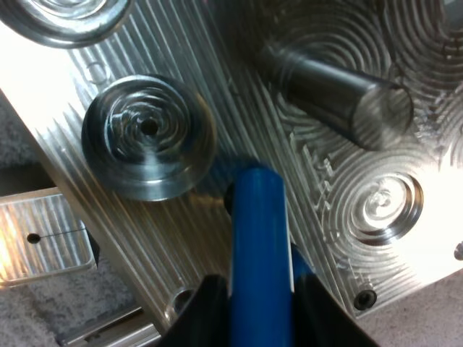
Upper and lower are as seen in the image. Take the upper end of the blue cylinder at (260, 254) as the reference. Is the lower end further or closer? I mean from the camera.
Closer.
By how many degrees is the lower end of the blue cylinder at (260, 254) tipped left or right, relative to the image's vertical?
Right by 2 degrees.
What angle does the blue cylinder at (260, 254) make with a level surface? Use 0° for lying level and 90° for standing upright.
71 degrees.
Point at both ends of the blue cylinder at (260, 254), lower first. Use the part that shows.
(263, 346) and (257, 168)
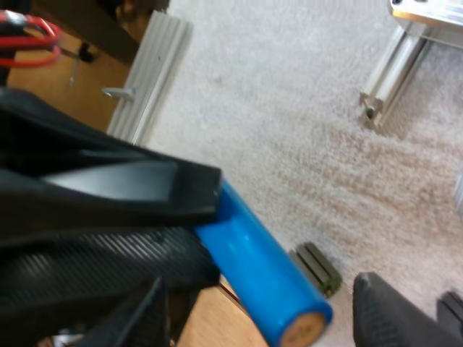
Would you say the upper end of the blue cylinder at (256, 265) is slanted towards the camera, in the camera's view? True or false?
False.
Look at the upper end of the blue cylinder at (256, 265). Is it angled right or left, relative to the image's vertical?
Left.
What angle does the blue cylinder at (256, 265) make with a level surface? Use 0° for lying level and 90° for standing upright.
6 degrees.
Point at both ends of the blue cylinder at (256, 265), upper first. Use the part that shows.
(210, 191) and (306, 346)
